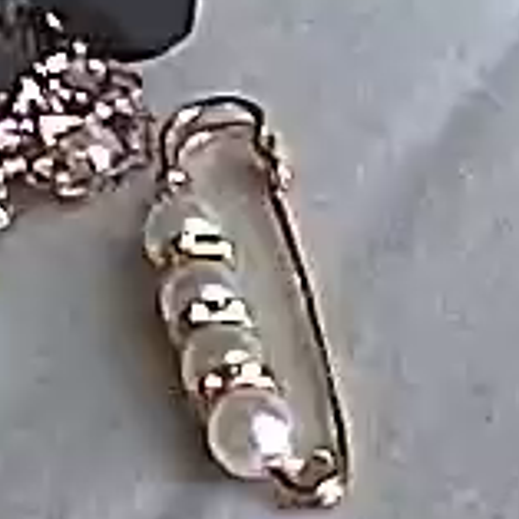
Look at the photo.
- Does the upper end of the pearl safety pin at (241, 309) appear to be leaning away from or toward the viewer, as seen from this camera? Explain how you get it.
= Ends: upper (186, 103); lower (296, 516)
Axis, lower to upper (right, down, forward): [-0.18, -0.63, 0.76]
Result: away
